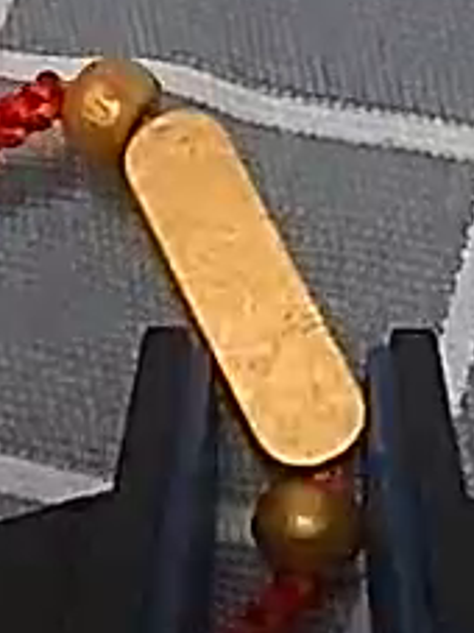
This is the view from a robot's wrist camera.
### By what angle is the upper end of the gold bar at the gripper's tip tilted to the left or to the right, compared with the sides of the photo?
27° to the left

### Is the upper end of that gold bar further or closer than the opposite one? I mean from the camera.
further

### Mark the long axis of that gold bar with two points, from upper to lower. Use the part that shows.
155,115 and 334,462

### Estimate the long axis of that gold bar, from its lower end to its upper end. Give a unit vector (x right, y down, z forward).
(-0.42, -0.83, 0.38)

